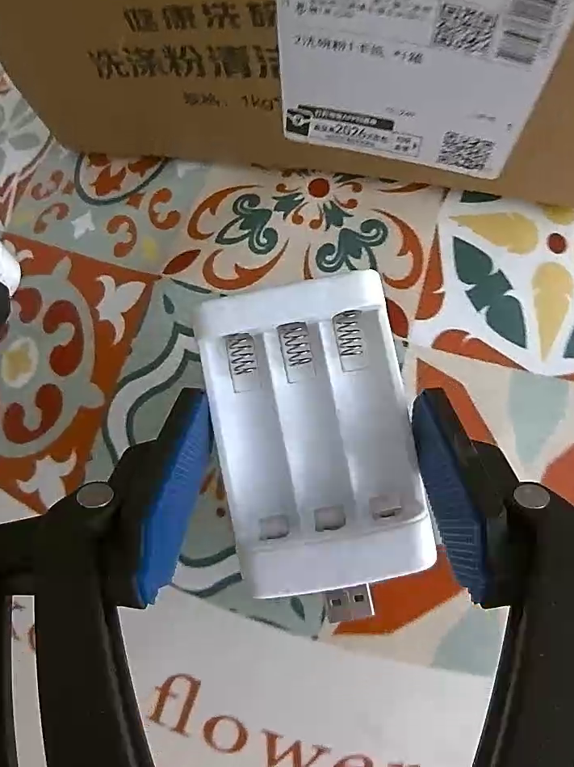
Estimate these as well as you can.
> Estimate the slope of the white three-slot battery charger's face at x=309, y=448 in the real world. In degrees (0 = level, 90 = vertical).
7 degrees
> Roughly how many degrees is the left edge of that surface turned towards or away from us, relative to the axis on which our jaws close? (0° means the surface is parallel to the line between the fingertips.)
0 degrees
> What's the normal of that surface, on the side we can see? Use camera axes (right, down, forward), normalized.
x=-0.05, y=-0.17, z=-0.98
